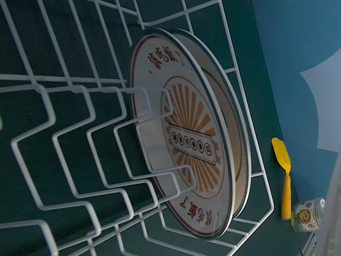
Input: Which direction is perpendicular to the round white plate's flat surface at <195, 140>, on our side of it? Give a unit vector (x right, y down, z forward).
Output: x=-0.90, y=0.23, z=-0.38
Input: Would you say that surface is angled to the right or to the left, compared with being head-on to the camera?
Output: left
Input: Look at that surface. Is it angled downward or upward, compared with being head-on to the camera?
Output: down
